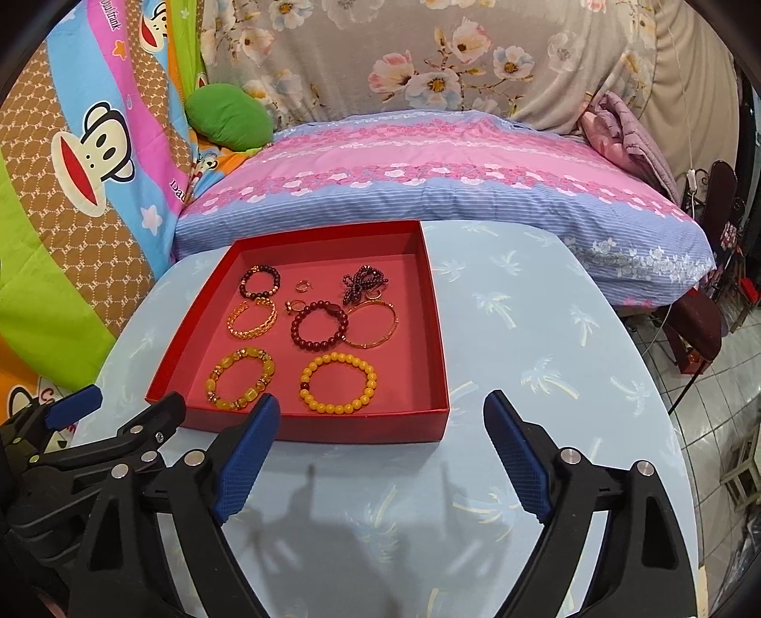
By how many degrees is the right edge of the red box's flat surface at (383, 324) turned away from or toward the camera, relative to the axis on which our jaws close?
Toward by 5 degrees.
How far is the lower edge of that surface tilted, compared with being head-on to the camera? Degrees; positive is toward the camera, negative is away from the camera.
43
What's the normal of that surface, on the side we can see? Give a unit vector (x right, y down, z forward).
(-0.09, -0.72, -0.69)
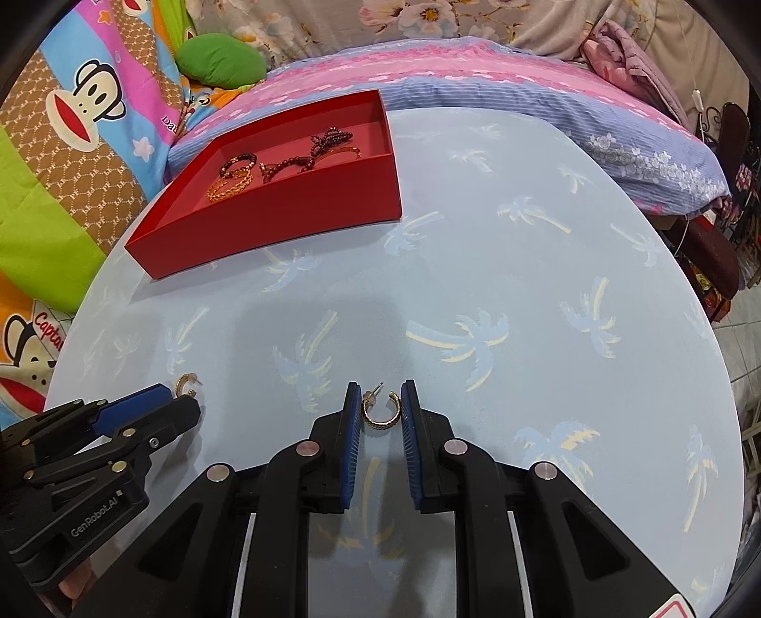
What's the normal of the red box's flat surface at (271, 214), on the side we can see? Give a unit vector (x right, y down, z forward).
(0.06, 0.83, -0.56)
